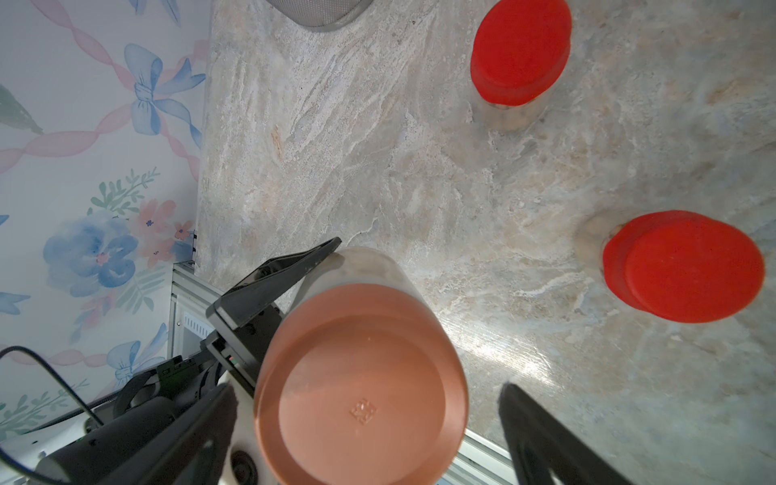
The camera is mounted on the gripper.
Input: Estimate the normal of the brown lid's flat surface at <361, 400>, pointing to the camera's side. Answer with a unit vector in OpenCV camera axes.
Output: [0.12, 0.14, -0.98]
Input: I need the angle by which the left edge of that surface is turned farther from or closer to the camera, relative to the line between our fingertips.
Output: 4° closer.
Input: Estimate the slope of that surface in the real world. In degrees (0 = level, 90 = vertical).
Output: 29°.
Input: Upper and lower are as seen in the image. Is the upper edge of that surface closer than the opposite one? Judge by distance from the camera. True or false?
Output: True.
